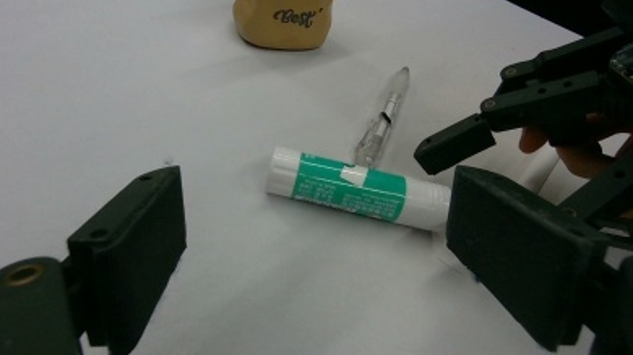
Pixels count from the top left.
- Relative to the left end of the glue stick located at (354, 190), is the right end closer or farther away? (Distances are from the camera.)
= farther away
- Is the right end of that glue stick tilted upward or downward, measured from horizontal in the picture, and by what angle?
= 14 degrees down
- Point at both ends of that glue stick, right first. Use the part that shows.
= (447, 213) and (269, 169)
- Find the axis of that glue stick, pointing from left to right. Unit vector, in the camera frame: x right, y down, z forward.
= x=0.96, y=0.24, z=0.11
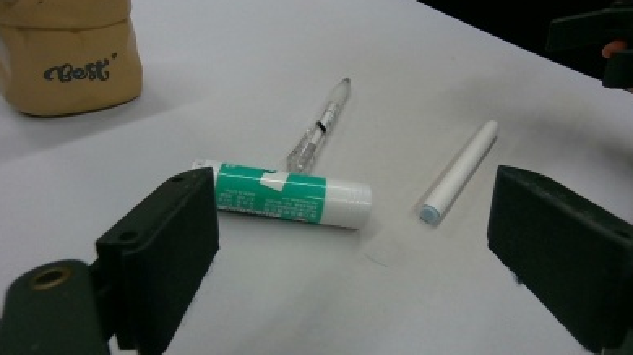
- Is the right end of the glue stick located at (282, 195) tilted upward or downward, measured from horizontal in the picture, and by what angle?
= 9 degrees down
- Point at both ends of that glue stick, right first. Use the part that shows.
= (369, 209) and (190, 180)
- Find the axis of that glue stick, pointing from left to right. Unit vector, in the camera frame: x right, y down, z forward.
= x=0.98, y=0.17, z=0.09
